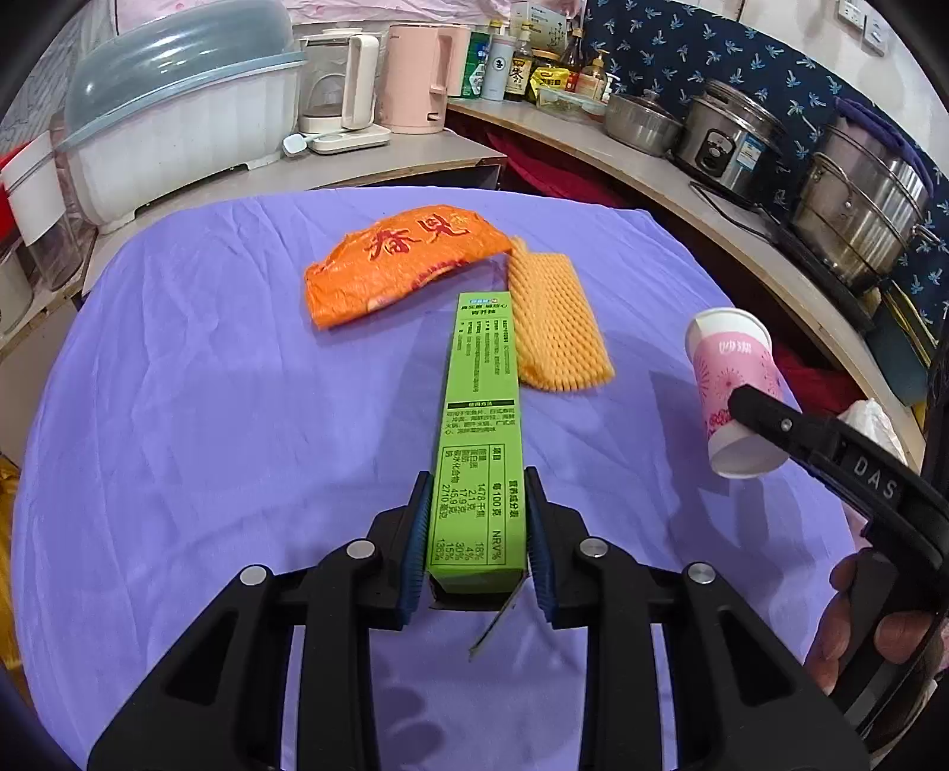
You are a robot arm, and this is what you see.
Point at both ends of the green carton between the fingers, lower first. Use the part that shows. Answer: x=472, y=599 and x=487, y=291
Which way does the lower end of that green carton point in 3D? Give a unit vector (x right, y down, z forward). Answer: [-0.05, 0.67, -0.74]
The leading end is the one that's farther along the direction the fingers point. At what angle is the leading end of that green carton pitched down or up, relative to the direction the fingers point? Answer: 27 degrees up
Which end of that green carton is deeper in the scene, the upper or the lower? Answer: upper
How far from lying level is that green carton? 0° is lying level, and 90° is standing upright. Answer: 10 degrees
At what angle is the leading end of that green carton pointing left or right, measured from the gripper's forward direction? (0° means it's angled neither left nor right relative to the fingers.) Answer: 3 degrees right
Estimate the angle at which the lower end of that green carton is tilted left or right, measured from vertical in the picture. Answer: 3 degrees left
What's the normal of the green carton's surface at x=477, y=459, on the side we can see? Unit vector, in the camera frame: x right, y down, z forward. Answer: [-0.10, -0.74, -0.67]
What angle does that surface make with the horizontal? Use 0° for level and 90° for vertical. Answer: 20 degrees
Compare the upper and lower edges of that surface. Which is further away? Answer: upper
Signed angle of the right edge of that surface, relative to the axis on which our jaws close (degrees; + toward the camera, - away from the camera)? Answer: 7
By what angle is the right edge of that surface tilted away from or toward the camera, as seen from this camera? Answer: 7 degrees toward
